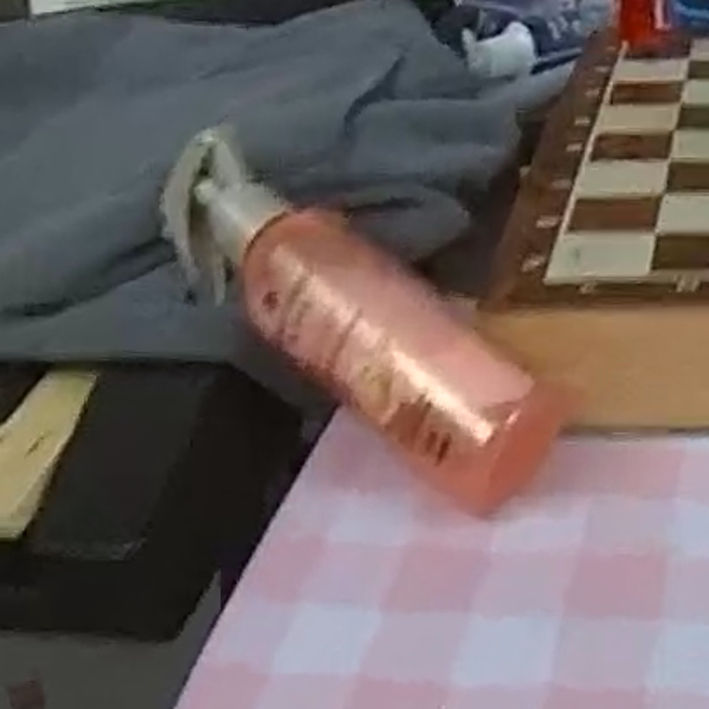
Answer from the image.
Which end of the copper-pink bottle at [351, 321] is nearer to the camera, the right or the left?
right
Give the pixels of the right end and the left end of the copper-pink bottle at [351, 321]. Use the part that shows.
[535, 473] and [173, 167]
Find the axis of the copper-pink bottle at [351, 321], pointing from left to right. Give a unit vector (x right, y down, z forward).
(0.65, 0.53, -0.54)
